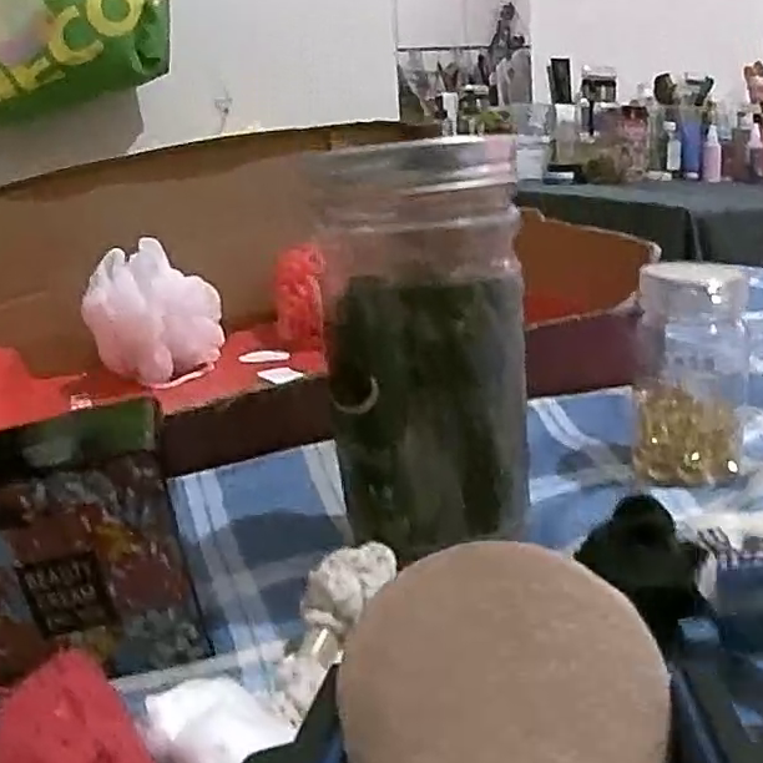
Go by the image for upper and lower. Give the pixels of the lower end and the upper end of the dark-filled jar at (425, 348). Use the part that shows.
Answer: (449, 556) and (405, 141)
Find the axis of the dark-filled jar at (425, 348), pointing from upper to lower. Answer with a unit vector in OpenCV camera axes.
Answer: (0.13, 0.95, 0.28)
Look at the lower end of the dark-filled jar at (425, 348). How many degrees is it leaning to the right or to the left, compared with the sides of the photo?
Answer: right by 6°
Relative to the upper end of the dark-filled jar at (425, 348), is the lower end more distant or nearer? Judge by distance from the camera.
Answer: more distant
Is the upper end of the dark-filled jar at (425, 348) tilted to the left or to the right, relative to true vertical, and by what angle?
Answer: left by 1°
